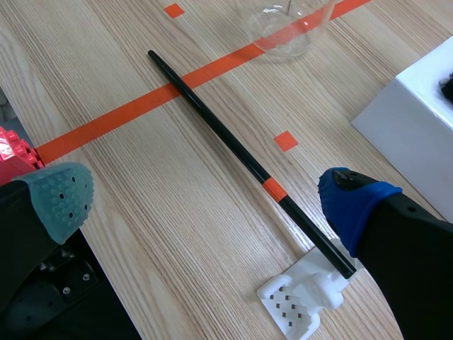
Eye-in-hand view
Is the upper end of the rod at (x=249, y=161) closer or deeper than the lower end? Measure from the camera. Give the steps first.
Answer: Ends: upper (x=149, y=50); lower (x=351, y=276)
Axis, lower to upper (right, down, forward): [-0.61, -0.72, 0.35]
Result: deeper
